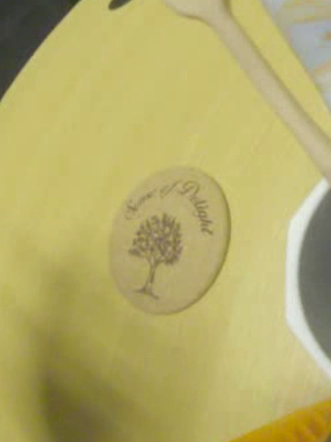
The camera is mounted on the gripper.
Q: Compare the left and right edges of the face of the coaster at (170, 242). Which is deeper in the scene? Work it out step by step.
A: Normal (right, down, forward): (-0.63, -0.31, -0.71)
Result: left
